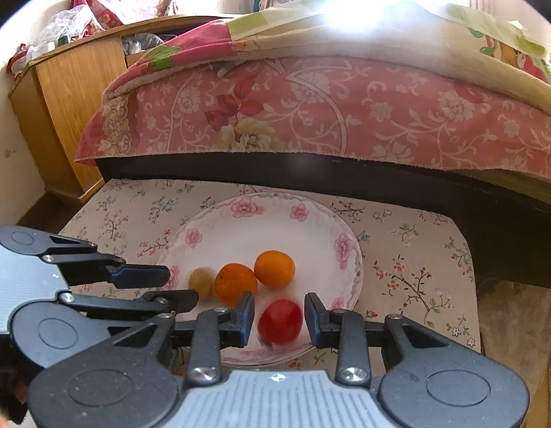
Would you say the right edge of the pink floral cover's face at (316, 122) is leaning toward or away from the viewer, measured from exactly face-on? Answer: toward the viewer
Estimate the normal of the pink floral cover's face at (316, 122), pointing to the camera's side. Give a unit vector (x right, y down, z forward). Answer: [-0.36, 0.33, -0.87]
